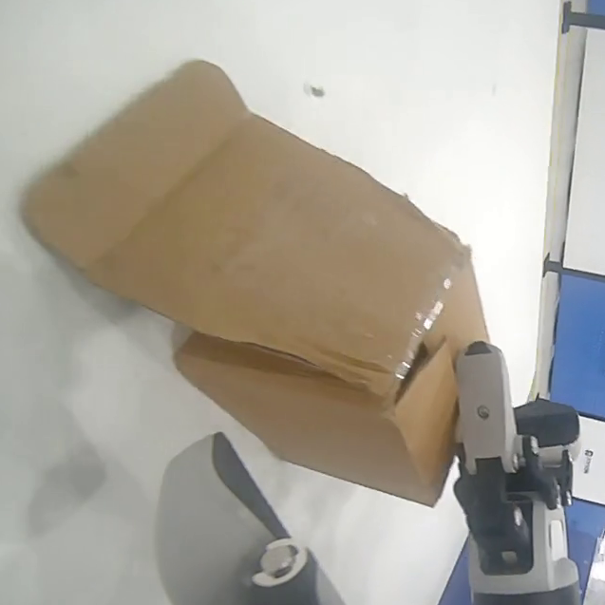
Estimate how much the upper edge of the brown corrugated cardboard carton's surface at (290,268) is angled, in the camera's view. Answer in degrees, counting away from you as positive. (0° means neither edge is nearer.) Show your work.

Normal (right, down, forward): (0.02, -0.50, -0.87)
Result: 33

